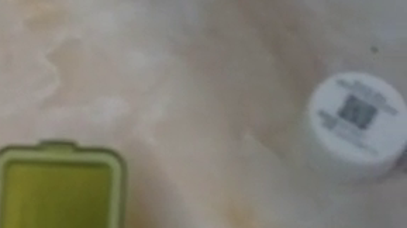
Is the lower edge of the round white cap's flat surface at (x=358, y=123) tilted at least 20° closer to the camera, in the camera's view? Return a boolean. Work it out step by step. Normal (right, down, forward): [0.07, -0.52, -0.85]
Result: True
